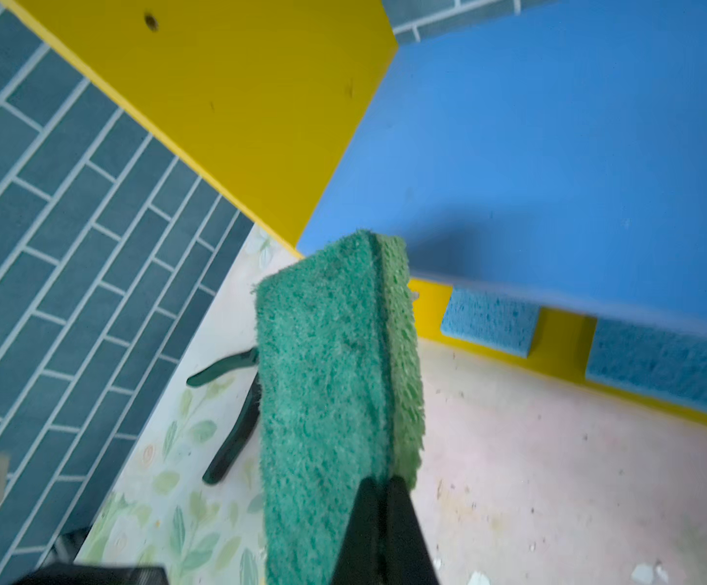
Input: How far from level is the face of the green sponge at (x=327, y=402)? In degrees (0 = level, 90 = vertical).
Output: 12°
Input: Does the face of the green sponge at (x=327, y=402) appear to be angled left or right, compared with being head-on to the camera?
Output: left
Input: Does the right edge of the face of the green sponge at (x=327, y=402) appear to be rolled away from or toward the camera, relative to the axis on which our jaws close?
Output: toward the camera
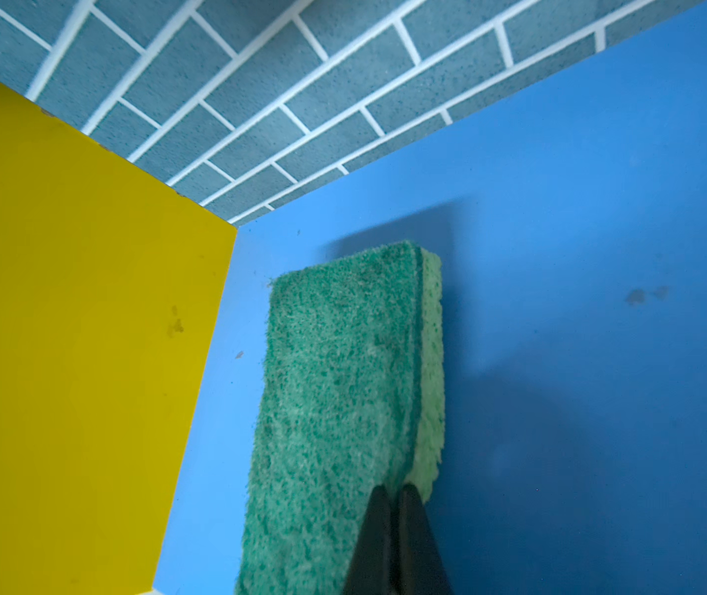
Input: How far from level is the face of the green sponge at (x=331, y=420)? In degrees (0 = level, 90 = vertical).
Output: 0°
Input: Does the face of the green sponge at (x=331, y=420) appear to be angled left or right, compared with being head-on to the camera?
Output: left
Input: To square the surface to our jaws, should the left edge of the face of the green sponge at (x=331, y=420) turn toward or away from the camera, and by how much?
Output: turn it toward the camera by 33°
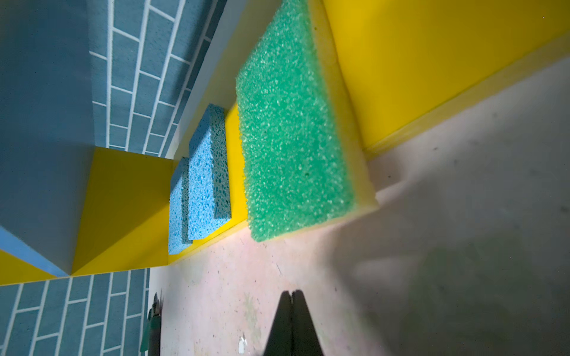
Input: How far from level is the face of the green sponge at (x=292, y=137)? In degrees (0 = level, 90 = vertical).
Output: 2°
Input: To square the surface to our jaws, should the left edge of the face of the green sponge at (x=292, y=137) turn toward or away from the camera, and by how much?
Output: turn it toward the camera by 48°
